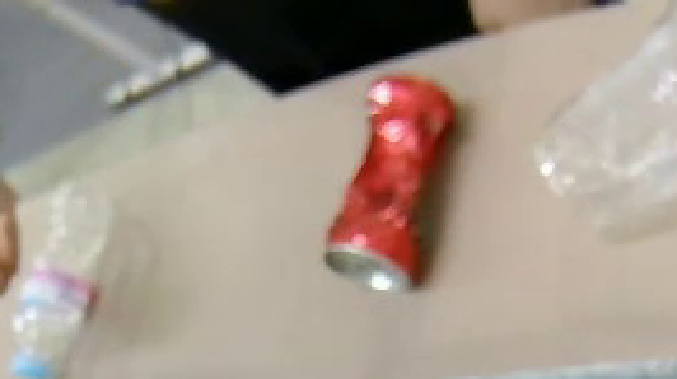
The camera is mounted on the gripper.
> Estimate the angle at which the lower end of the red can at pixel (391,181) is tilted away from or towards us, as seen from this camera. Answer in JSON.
{"direction": "towards", "degrees": 24}
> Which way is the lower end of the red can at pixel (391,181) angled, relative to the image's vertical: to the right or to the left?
left
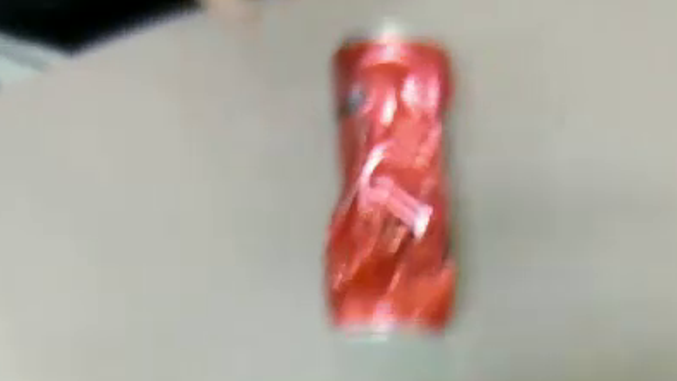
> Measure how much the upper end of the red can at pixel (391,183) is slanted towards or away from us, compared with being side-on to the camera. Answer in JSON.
{"direction": "away", "degrees": 9}
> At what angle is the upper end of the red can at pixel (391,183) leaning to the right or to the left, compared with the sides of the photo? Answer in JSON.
{"direction": "right", "degrees": 1}
